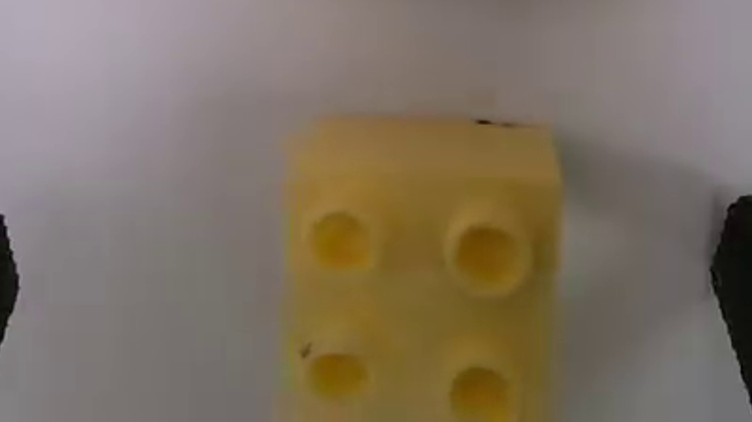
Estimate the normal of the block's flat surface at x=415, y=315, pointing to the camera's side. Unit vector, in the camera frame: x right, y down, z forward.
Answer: x=-0.09, y=0.35, z=-0.93
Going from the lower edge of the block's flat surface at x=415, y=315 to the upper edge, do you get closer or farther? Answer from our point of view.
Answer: Closer.
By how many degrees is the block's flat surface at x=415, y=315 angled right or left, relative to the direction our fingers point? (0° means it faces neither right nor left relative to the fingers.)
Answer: 7° left.
